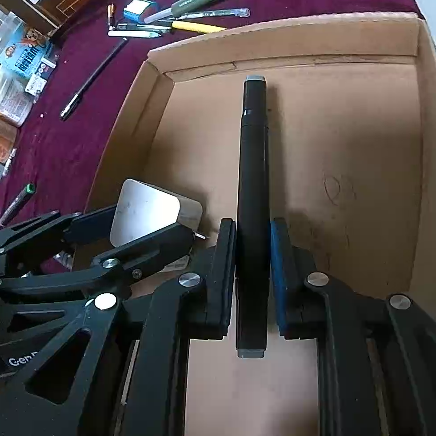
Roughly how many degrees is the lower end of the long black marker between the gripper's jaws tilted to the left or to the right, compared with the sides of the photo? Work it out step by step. Ends: lower (251, 358); upper (253, 76)
Result: 0 degrees
